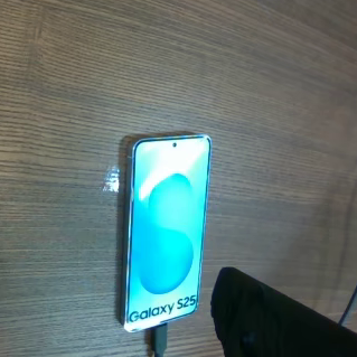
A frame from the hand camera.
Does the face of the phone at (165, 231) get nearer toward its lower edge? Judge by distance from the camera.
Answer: no
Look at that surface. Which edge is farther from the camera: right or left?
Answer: the right edge
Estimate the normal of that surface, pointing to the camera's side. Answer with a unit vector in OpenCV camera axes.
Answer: [0.66, 0.20, -0.73]
